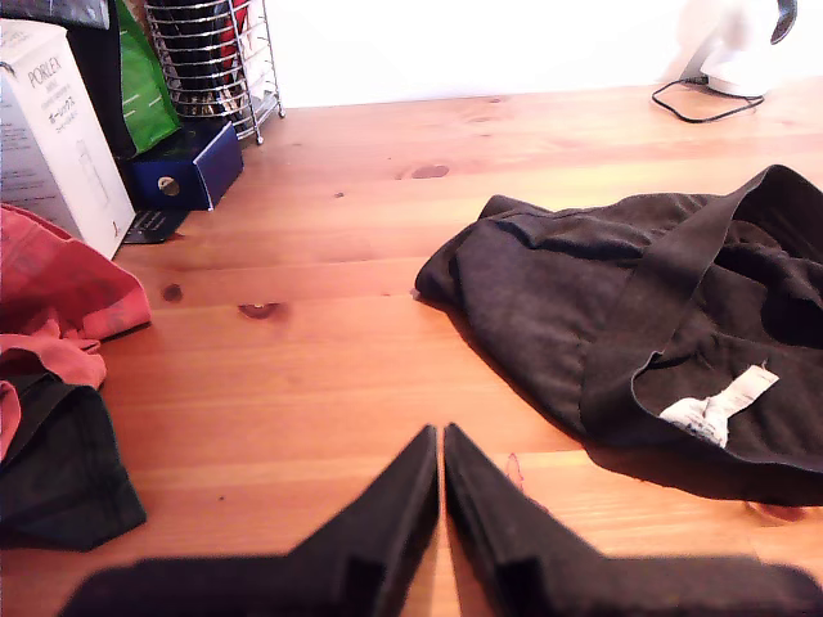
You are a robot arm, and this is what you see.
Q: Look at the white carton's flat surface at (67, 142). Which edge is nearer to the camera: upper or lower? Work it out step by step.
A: Normal (right, down, forward): (1.00, -0.08, 0.03)
Result: the lower edge
